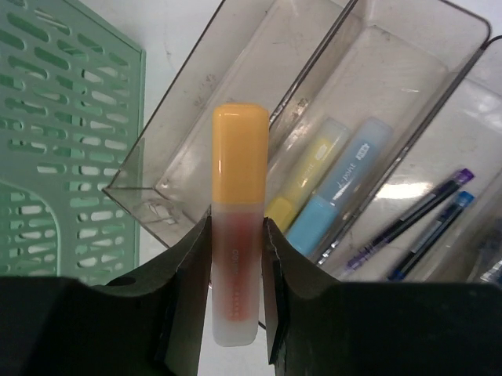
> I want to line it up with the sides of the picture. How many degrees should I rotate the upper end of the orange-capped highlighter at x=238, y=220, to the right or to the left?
turn it to the left by 2°
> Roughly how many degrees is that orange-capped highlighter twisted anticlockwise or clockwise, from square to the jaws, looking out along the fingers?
clockwise by 3°
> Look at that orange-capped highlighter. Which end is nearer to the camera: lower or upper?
the upper end
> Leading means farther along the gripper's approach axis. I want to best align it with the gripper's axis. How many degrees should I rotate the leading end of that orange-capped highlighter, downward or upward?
turn it downward by 52°
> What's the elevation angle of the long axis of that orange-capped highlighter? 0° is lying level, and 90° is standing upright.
11°
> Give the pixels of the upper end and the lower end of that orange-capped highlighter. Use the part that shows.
x=242, y=103 and x=233, y=345
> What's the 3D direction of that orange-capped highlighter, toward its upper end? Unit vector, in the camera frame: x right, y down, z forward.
[0.04, -0.98, -0.20]
